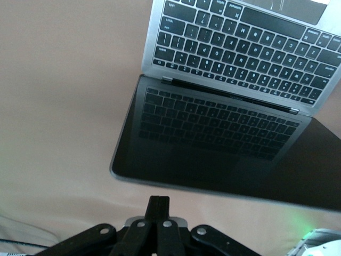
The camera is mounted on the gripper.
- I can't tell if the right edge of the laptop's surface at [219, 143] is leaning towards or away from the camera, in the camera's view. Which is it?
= Away
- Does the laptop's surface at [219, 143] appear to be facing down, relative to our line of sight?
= No
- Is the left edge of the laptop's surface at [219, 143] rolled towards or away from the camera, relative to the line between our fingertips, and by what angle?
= 16° towards
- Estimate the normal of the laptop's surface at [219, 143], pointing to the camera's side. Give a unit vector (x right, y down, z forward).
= x=0.25, y=-0.82, z=-0.51
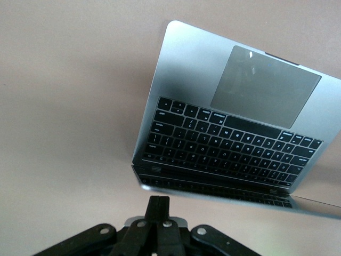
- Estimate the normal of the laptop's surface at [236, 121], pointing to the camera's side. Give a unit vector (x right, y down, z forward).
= x=0.08, y=0.45, z=-0.89
